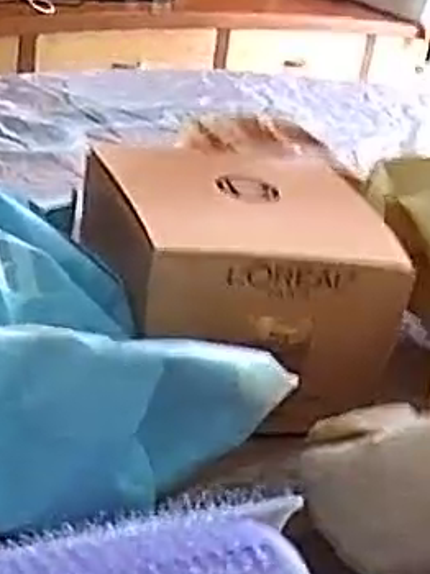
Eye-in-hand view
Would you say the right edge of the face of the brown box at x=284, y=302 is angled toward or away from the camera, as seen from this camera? Away from the camera
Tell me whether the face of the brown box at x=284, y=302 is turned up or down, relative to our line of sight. Down
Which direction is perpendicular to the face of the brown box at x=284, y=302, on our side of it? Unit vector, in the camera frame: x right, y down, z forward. x=0.25, y=0.43, z=-0.87
